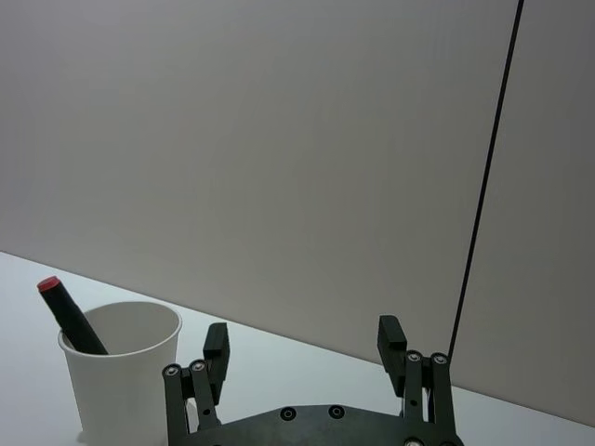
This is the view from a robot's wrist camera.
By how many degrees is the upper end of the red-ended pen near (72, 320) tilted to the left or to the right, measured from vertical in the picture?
to the left by 34 degrees

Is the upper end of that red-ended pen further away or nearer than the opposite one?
nearer

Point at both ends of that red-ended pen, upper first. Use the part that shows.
(44, 279) and (98, 359)

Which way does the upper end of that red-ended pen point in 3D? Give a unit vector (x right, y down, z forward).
[-0.36, -0.88, -0.30]

